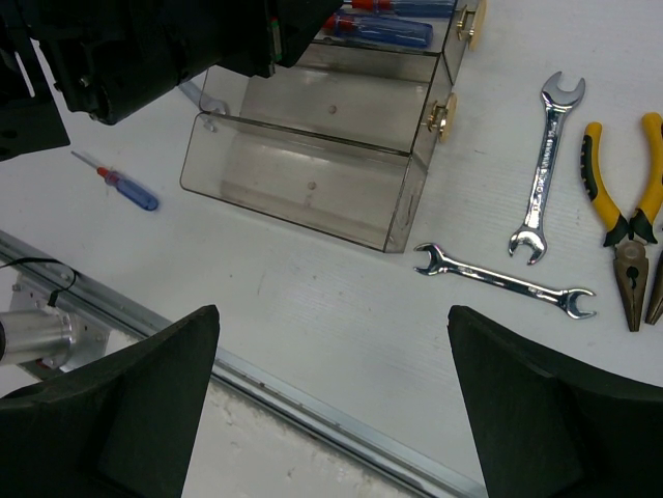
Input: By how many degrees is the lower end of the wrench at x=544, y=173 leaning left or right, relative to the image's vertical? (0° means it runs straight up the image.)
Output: 13 deg left
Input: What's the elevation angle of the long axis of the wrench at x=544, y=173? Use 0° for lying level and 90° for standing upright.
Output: 0 deg
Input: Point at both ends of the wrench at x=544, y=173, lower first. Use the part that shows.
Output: x=524, y=263 and x=567, y=72
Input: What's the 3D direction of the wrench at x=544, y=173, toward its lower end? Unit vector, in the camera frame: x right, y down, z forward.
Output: [-0.20, 0.98, 0.05]
